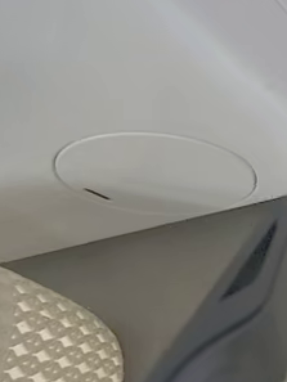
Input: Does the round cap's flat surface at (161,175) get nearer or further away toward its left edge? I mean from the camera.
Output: further away
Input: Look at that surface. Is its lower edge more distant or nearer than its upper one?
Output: more distant
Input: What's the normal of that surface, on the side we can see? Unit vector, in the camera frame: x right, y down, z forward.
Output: x=-0.13, y=0.91, z=-0.39
